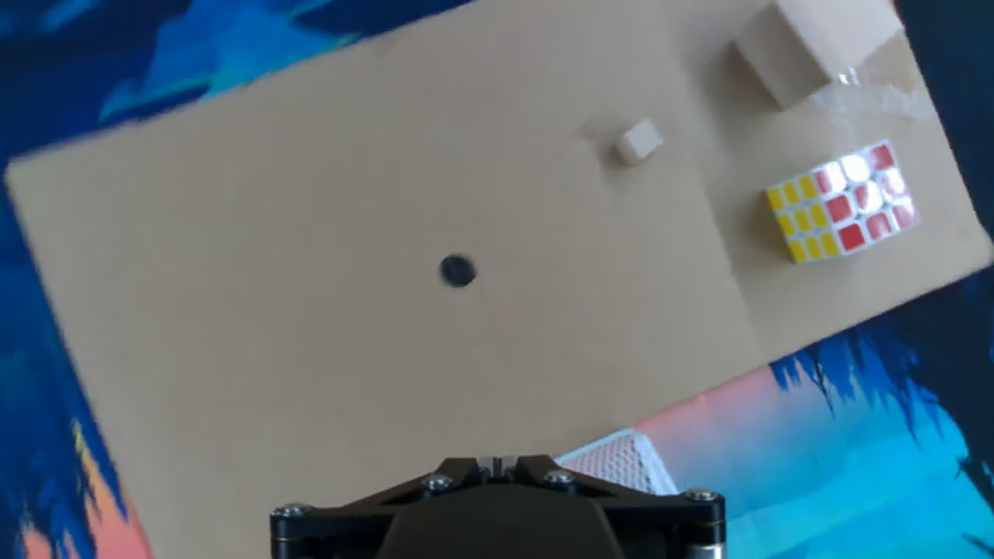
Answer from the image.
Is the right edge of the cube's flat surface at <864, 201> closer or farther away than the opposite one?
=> farther away
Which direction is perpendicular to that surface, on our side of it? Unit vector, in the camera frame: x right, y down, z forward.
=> x=0.10, y=-0.09, z=-0.99
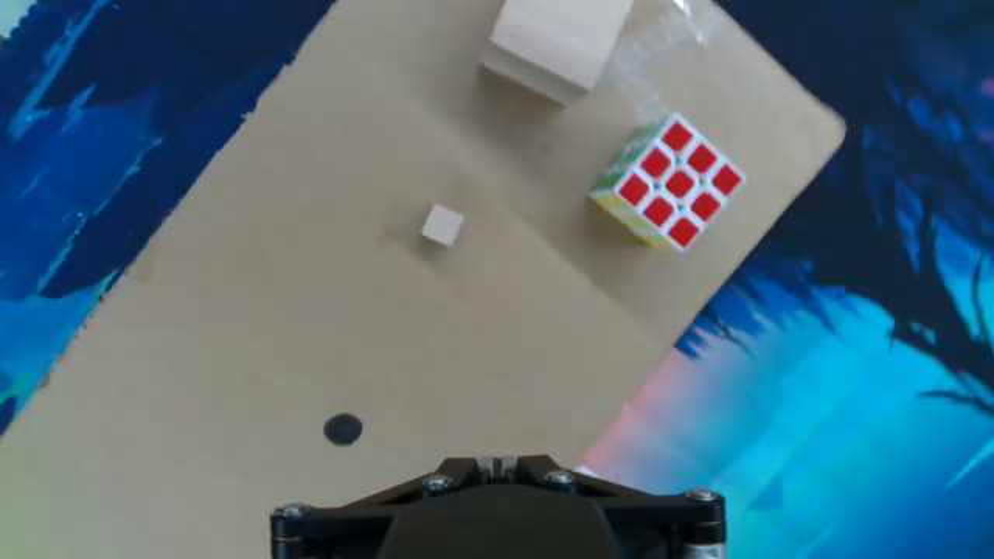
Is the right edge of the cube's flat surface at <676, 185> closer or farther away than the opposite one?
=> farther away
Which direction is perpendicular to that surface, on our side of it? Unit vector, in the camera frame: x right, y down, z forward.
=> x=0.12, y=0.09, z=-0.99
